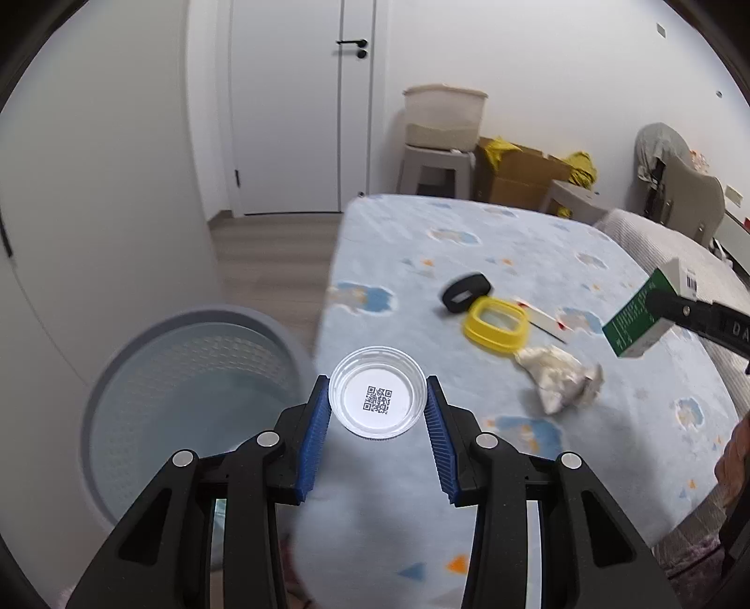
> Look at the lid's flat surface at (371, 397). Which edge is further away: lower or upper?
the upper edge
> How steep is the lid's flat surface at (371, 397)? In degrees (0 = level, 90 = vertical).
19°
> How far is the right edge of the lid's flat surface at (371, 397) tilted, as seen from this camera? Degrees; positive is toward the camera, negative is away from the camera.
-3
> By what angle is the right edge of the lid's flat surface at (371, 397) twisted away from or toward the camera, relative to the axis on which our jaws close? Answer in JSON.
{"direction": "away", "degrees": 3}
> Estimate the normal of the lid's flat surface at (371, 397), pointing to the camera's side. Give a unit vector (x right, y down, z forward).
x=0.07, y=-0.52, z=-0.85
